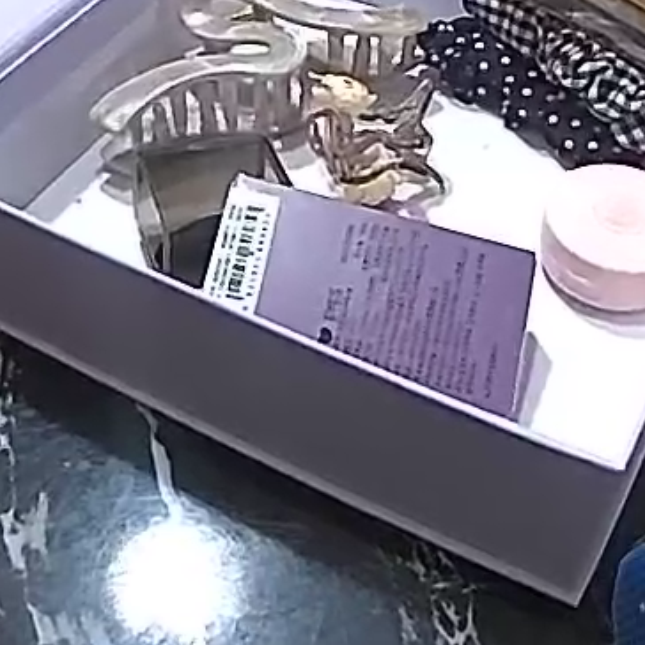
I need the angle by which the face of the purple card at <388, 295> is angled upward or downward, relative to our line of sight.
Up by 16 deg
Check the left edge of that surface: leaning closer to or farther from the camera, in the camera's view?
Closer
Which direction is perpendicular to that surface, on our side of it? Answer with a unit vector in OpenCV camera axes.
(0.13, -0.25, -0.96)
